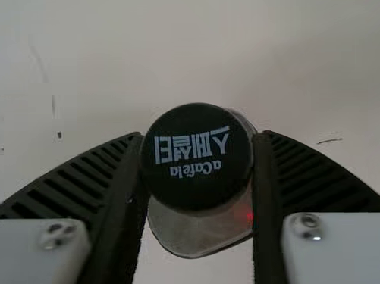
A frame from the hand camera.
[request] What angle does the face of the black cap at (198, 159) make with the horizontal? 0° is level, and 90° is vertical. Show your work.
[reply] Normal (right, down, forward): x=-0.14, y=-0.30, z=-0.94
Up: x=-0.19, y=-0.25, z=-0.95
Result: 4°.
